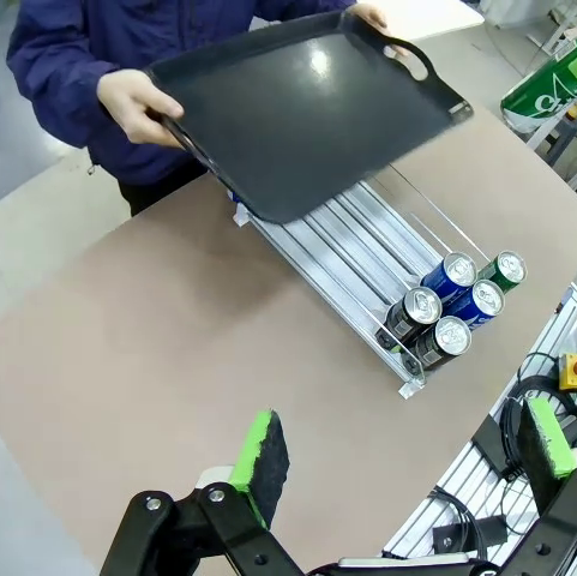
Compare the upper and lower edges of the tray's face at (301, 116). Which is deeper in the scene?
The upper edge
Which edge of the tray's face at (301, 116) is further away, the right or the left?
The right edge
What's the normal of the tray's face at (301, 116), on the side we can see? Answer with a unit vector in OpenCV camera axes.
(0.20, -0.41, -0.89)
